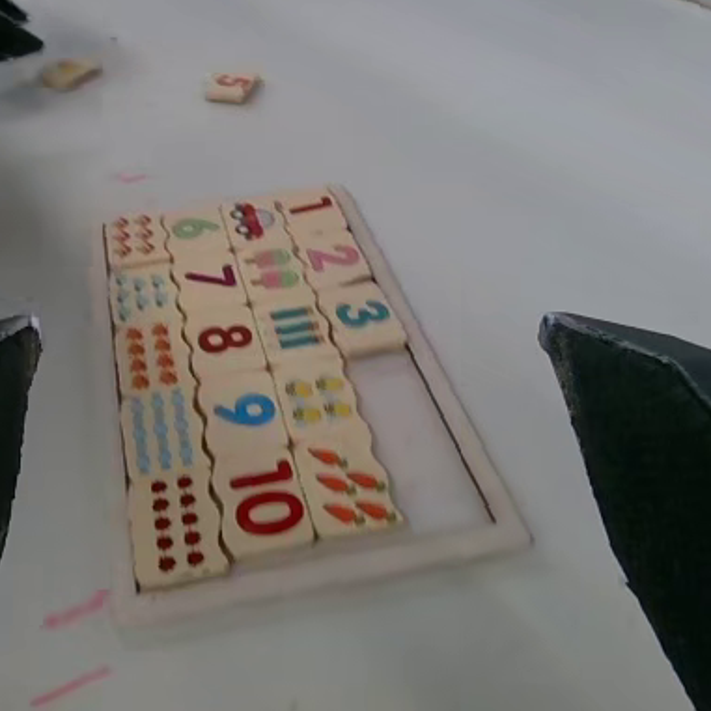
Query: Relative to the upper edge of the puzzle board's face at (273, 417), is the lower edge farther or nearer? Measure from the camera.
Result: nearer
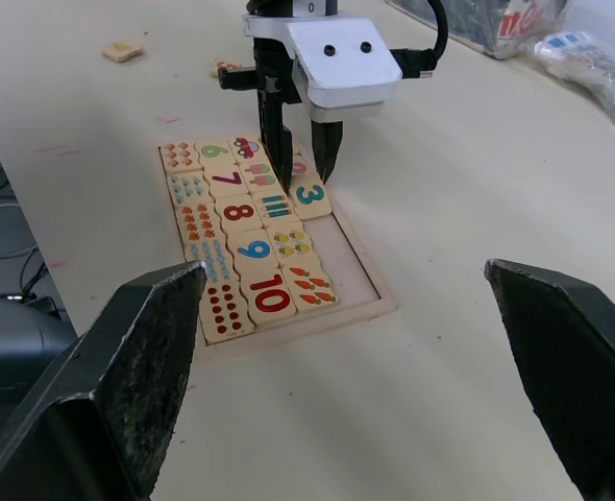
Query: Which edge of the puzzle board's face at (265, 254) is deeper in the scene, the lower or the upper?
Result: upper
